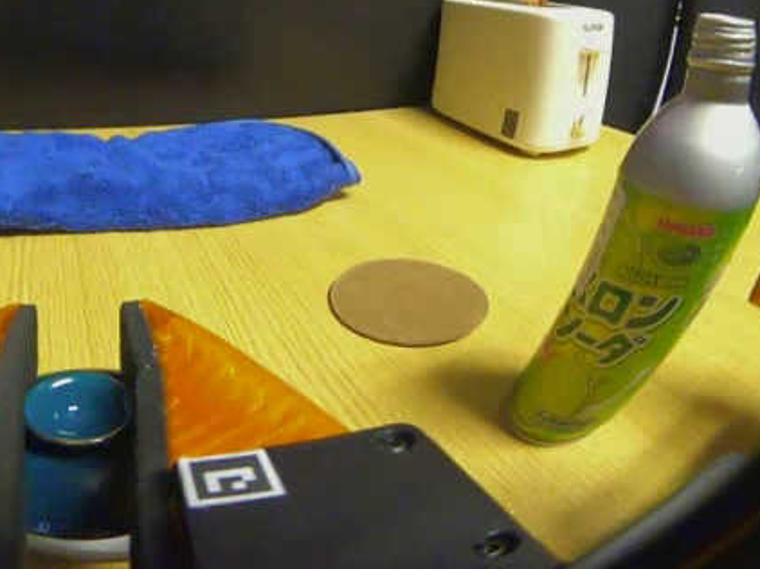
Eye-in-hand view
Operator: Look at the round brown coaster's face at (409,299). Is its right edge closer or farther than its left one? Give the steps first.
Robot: Normal (right, down, forward): x=0.19, y=-0.82, z=-0.54
Result: farther
